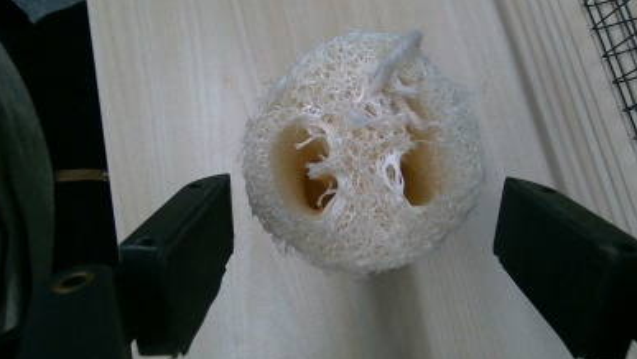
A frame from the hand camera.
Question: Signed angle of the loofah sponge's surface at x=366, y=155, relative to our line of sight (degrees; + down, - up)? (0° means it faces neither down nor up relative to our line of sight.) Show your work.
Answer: Normal (right, down, forward): x=-0.13, y=-0.12, z=-0.98
Result: -11

